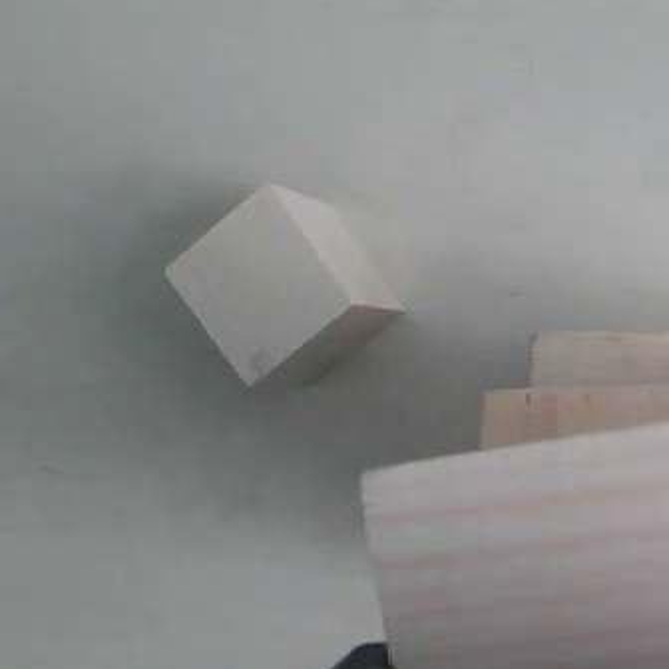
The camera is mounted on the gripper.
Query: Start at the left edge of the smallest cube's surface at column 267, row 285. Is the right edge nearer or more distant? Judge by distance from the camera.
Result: nearer
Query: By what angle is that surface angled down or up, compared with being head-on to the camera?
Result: 6 degrees up
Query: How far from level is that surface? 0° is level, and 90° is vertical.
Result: 2 degrees
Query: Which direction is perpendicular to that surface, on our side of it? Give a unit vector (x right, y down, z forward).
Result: x=-0.41, y=-0.05, z=-0.91
